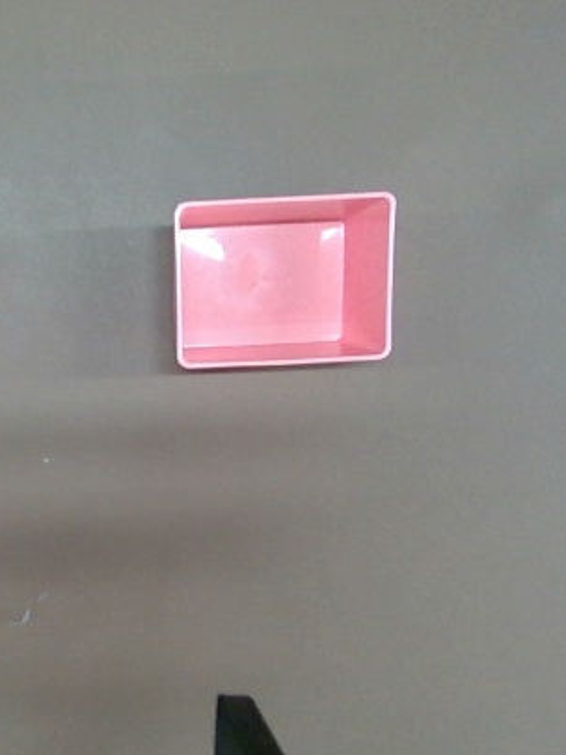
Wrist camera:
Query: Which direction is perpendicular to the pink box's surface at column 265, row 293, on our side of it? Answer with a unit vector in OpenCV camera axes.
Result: (0.28, 0.12, -0.95)
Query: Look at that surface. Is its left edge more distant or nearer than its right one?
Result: nearer
